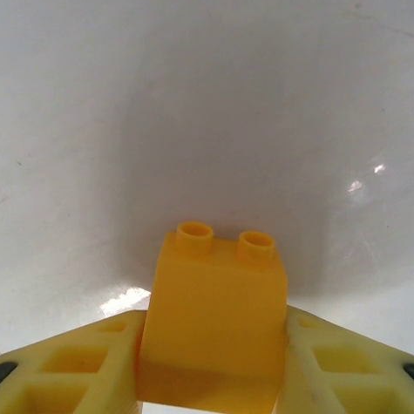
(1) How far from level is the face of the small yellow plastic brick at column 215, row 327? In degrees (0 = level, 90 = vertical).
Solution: 34°
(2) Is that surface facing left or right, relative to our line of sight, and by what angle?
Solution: right by 4°
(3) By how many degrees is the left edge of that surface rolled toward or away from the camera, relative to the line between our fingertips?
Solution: toward by 2°
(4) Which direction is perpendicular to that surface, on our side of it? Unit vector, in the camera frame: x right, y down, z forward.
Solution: [0.04, -0.21, -0.98]
